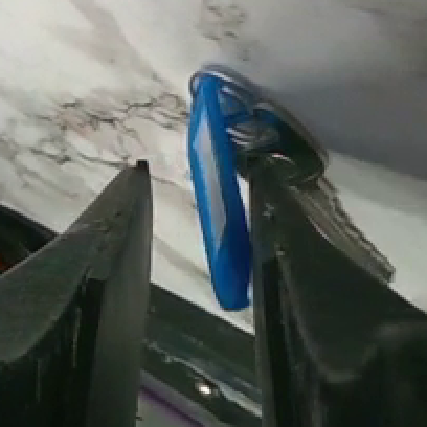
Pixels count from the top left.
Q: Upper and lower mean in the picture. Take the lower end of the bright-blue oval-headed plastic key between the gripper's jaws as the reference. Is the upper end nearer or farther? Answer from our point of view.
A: Farther.
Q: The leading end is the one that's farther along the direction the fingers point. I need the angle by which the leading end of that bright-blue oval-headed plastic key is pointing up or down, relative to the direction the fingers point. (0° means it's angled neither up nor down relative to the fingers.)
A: Up by 9 degrees.
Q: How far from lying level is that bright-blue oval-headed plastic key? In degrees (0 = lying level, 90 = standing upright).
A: 43 degrees.
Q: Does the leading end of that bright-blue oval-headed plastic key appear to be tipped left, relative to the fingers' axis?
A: Yes.
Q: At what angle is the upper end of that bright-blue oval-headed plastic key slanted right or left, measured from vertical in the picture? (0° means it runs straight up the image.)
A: Left by 10 degrees.
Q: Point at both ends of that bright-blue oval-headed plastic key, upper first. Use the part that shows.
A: (199, 76) and (240, 308)
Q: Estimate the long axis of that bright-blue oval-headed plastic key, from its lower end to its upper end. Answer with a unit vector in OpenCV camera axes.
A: [-0.16, -0.91, 0.38]
